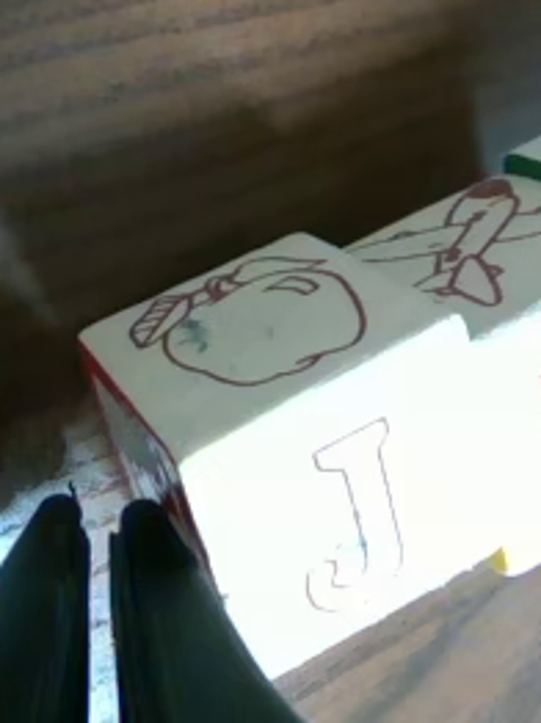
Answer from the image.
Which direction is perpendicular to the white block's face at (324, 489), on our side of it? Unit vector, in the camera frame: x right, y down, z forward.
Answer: (0.47, 0.37, -0.80)
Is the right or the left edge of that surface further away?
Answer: Right.
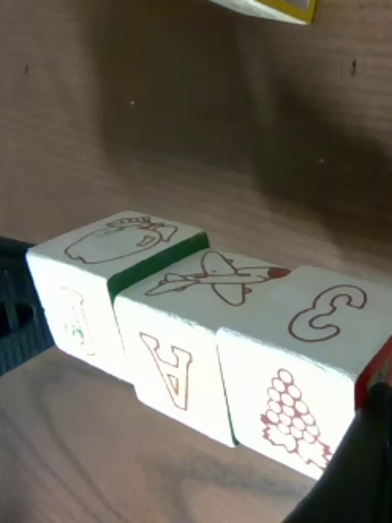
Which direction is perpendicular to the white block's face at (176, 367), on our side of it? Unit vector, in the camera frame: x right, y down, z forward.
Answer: (-0.71, 0.37, -0.59)
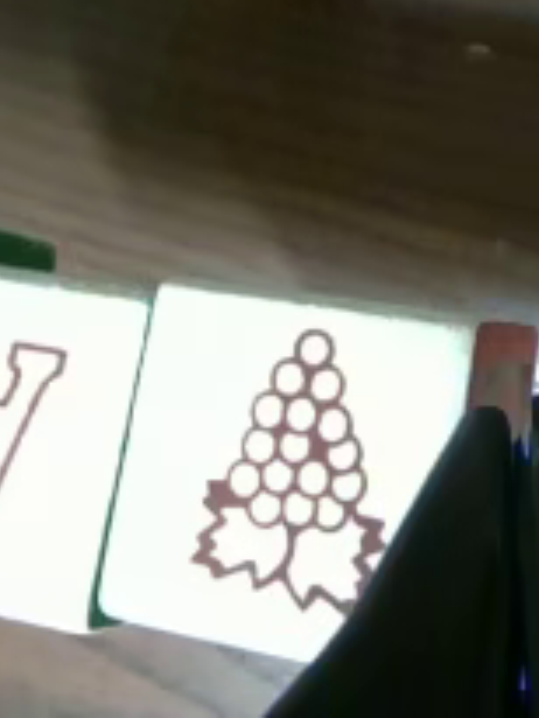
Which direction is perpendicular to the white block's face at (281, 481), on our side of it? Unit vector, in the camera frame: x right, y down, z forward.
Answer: (-0.40, -0.01, -0.92)
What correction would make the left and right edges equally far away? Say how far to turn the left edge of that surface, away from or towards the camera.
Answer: Turn it 23° towards the camera.
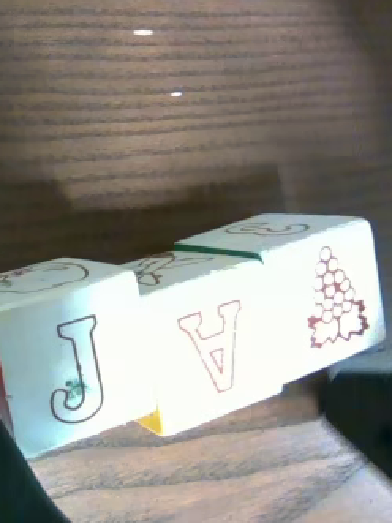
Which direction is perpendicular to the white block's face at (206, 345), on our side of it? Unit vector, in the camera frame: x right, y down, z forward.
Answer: (0.64, 0.08, -0.76)
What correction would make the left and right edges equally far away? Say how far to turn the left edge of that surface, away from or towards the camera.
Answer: Turn it 41° away from the camera.
